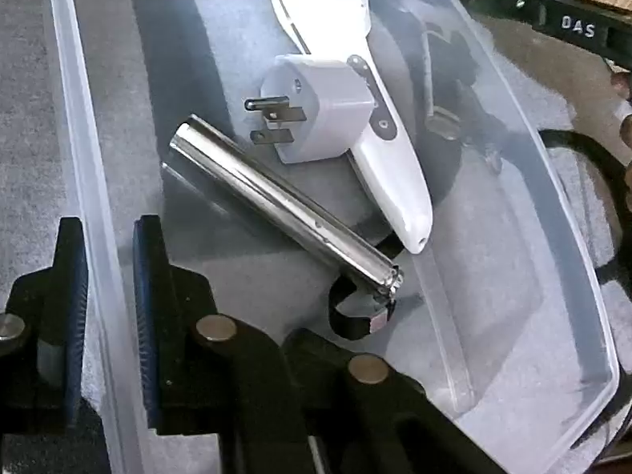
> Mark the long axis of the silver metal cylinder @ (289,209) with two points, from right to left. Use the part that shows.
(399,289) and (177,130)
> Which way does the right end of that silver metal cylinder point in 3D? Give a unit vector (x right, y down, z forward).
(0.80, 0.57, 0.21)
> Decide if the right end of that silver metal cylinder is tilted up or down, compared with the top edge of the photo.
Down.
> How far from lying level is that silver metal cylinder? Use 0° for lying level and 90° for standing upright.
1°.
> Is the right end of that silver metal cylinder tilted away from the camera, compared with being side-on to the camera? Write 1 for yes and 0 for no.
1
